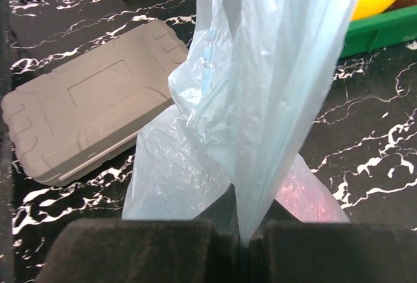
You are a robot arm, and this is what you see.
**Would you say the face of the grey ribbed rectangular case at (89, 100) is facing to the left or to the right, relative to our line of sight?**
left

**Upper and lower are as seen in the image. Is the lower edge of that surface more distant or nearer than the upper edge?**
nearer

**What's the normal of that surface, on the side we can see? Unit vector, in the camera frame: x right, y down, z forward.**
(-0.19, -0.43, -0.89)

